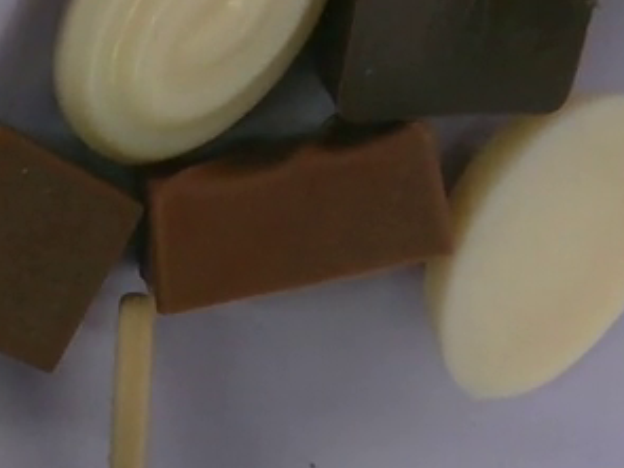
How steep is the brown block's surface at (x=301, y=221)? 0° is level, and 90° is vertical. 3°
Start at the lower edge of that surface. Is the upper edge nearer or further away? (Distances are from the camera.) nearer
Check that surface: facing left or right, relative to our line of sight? right
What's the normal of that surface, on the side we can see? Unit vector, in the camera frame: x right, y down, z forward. x=0.29, y=0.29, z=-0.91
